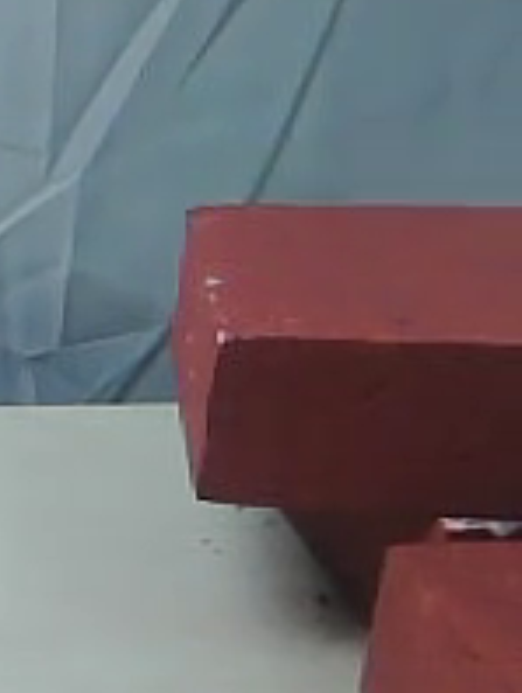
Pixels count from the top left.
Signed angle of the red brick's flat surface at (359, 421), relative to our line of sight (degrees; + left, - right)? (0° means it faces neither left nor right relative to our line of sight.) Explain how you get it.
Normal (right, down, forward): x=0.17, y=0.36, z=-0.92
Result: -13
